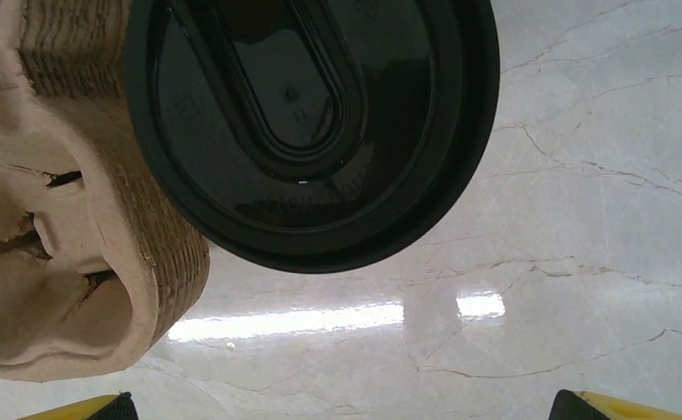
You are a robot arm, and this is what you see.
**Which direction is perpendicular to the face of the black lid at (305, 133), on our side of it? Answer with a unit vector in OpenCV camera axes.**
(-0.13, 0.23, -0.96)

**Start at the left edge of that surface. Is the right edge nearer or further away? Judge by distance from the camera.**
Nearer

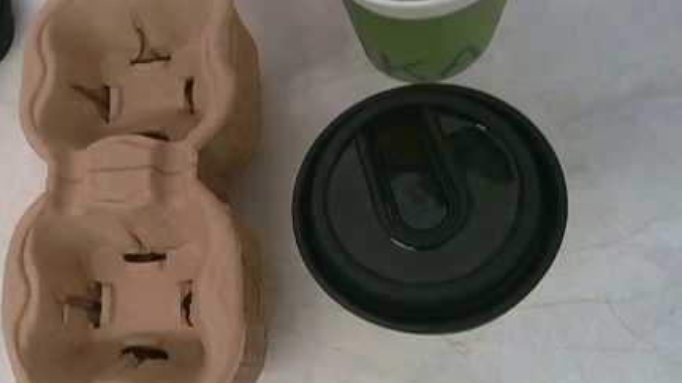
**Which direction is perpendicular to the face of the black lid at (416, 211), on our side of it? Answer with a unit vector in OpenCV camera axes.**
(-0.13, -0.25, -0.96)

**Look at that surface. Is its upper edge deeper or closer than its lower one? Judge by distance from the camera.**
Deeper

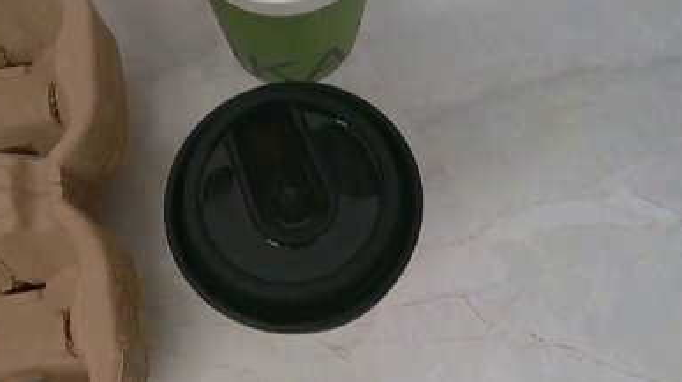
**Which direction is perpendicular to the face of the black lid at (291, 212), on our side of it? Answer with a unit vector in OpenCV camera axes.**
(0.03, -0.28, -0.96)

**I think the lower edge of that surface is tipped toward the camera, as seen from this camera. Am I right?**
Yes

